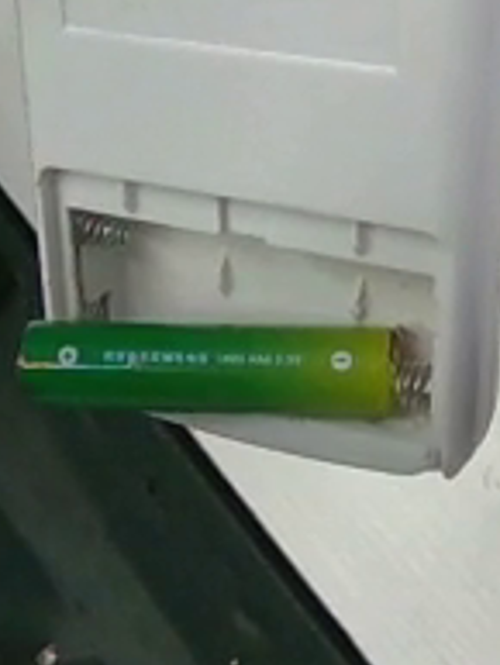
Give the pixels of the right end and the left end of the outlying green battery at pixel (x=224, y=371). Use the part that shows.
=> (x=426, y=376) and (x=21, y=365)
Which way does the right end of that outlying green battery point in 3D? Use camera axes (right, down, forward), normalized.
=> [0.97, 0.02, -0.26]
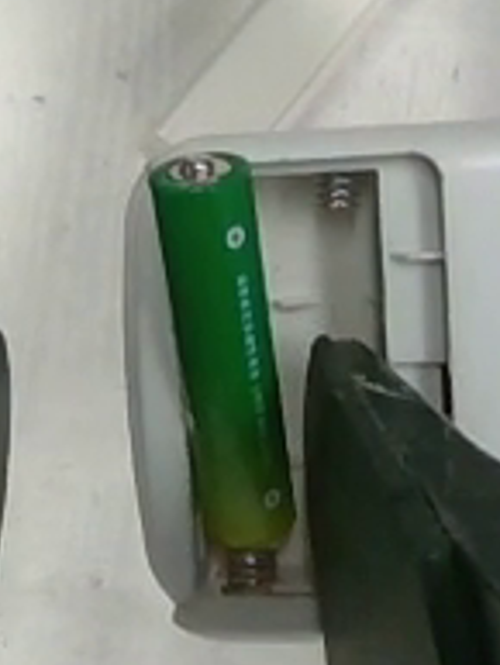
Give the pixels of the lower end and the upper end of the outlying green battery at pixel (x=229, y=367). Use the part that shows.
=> (x=255, y=588) and (x=203, y=154)
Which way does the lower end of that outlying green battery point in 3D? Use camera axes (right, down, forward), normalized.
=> [0.10, 0.94, 0.33]
